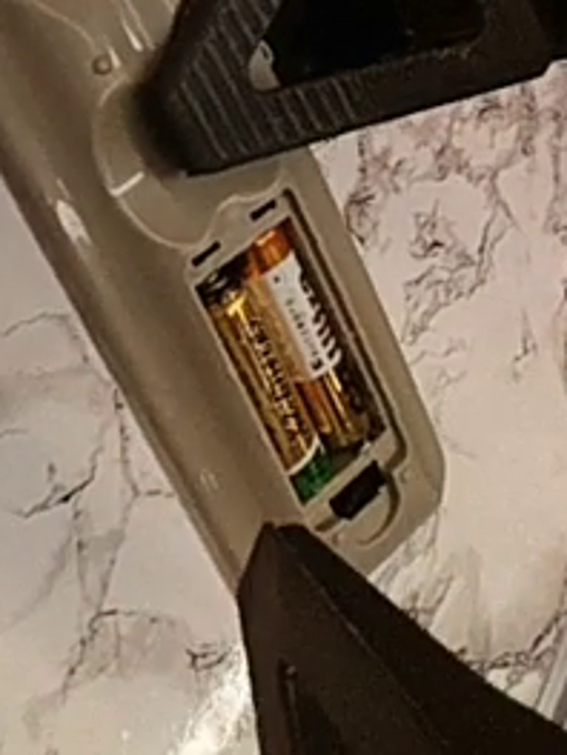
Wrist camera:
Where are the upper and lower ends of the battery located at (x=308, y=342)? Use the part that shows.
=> (x=259, y=237) and (x=354, y=448)
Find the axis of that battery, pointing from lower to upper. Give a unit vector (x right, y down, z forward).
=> [-0.38, -0.79, -0.47]
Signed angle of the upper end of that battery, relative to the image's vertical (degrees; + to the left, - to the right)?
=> 24
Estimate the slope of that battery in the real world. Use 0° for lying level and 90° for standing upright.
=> 28 deg
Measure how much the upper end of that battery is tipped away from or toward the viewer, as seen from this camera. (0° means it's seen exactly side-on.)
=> toward the viewer by 27 deg
